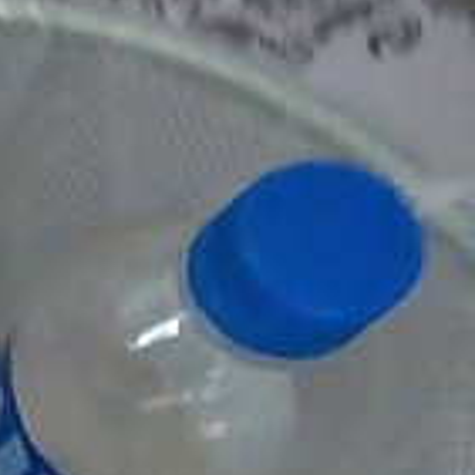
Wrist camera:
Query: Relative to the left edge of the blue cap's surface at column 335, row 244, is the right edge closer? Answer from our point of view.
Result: no
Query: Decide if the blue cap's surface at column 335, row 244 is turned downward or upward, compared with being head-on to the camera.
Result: up
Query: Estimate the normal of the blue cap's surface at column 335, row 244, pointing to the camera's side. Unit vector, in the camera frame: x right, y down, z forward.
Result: [0.27, -0.46, -0.85]
